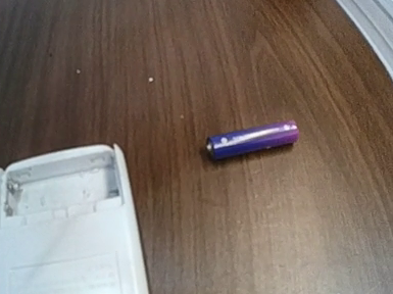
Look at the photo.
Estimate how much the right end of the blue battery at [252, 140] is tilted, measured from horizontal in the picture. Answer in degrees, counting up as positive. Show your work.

Ends: right [298, 129]; left [207, 150]
Result: 13

